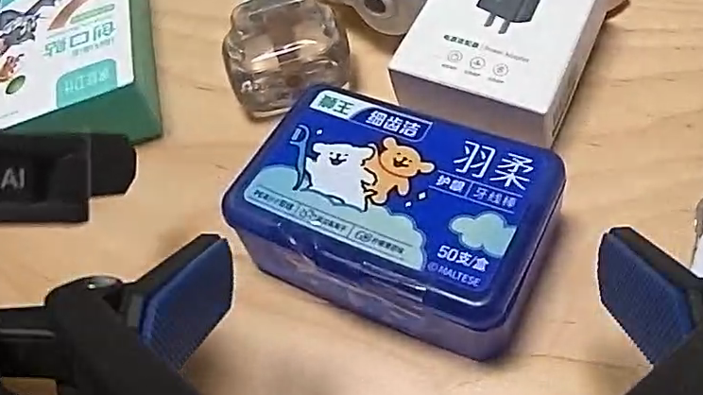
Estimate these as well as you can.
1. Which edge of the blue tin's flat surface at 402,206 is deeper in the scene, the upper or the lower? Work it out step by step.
Normal (right, down, forward): [-0.17, -0.53, -0.83]
Result: The upper edge
